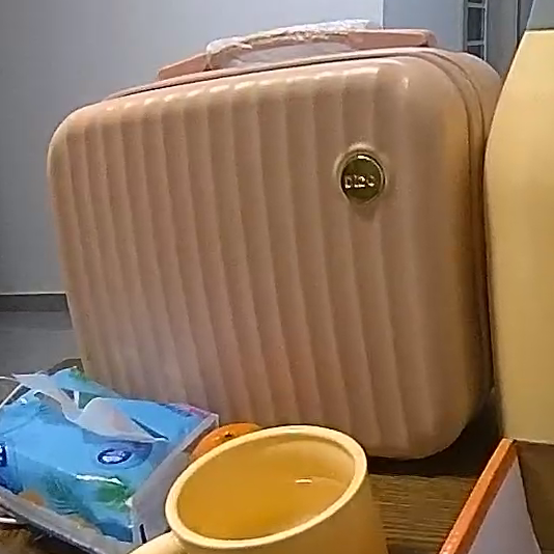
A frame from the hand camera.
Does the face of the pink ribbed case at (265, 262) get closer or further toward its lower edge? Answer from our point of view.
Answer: Further.
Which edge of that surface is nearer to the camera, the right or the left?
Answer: Right.
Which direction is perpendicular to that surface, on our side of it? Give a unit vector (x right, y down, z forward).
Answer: x=-0.49, y=0.30, z=-0.82
